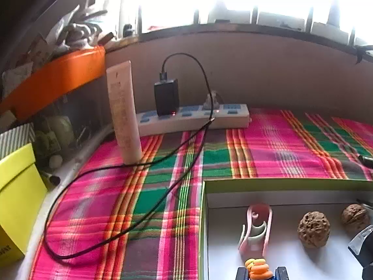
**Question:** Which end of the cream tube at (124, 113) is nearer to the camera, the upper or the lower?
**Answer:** upper

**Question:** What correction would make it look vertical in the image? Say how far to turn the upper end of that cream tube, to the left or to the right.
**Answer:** turn it 7° right

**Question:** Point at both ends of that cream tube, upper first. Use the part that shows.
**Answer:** (120, 62) and (133, 164)

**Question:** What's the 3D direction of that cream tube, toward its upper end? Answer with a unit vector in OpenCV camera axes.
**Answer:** [-0.09, -0.93, -0.35]

